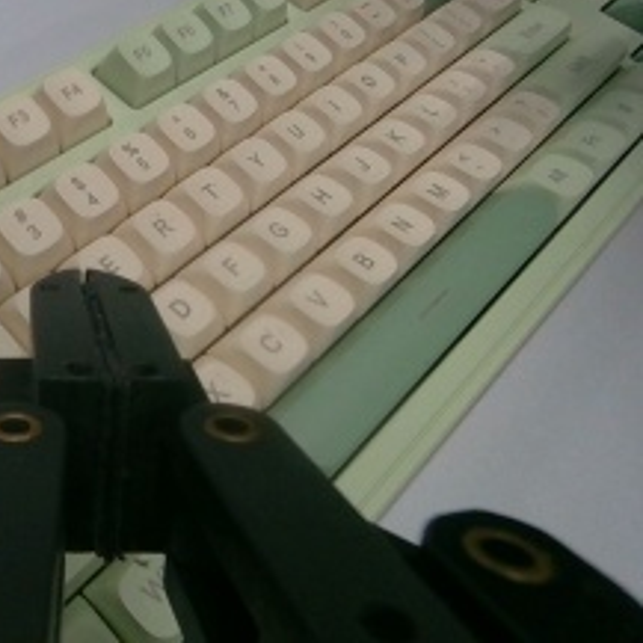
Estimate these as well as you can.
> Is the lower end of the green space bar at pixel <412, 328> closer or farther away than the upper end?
closer
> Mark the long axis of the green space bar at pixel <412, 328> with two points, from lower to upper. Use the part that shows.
<296, 444> and <547, 192>
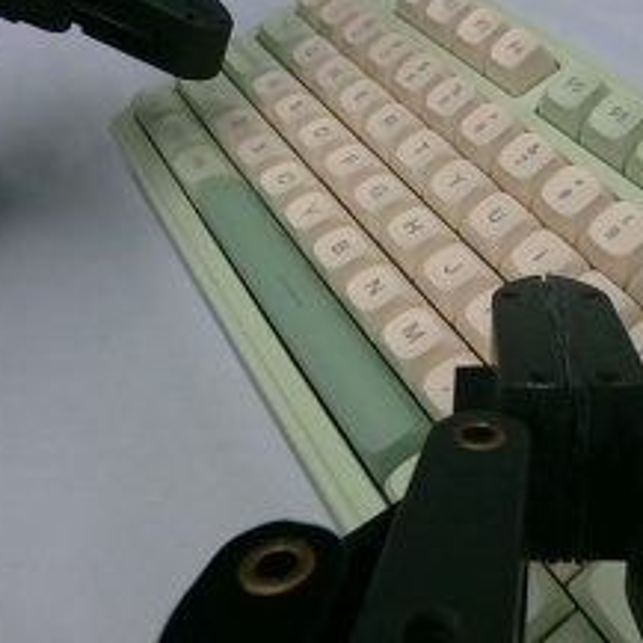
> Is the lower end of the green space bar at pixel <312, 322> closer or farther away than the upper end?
closer
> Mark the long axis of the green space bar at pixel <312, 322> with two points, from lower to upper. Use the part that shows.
<408, 460> and <211, 176>
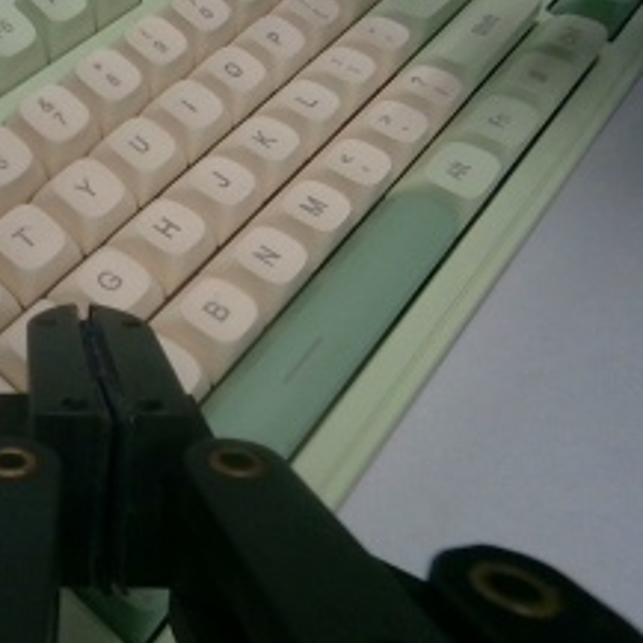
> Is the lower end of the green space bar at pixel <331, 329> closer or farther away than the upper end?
closer
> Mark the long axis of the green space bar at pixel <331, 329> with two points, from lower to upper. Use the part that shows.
<235, 448> and <439, 195>
